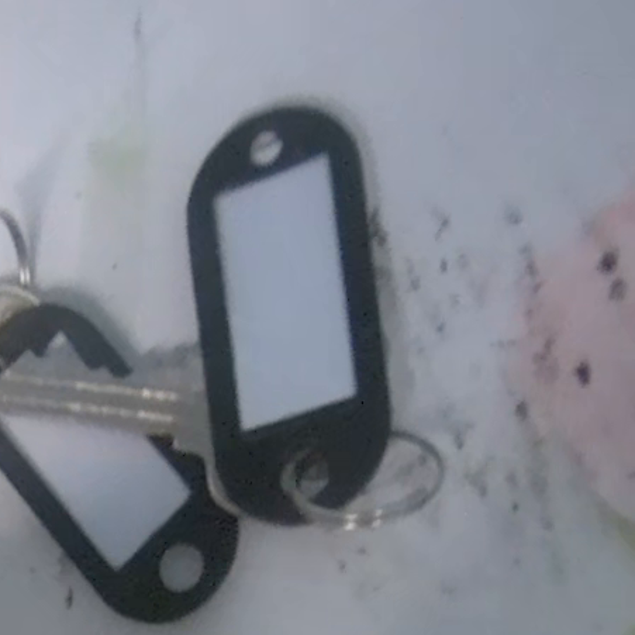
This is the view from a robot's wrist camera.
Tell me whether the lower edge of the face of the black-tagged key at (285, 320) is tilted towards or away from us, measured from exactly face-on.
towards
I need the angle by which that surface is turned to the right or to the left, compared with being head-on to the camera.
left by 11 degrees
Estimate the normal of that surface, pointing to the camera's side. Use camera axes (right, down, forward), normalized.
x=-0.15, y=-0.32, z=-0.93
